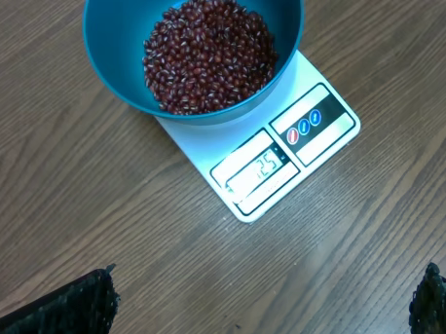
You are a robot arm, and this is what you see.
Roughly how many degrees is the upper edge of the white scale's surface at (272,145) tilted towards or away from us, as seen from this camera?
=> Away from us by 12 deg.
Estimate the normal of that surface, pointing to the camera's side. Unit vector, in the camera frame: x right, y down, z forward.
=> [-0.10, -0.14, -0.98]
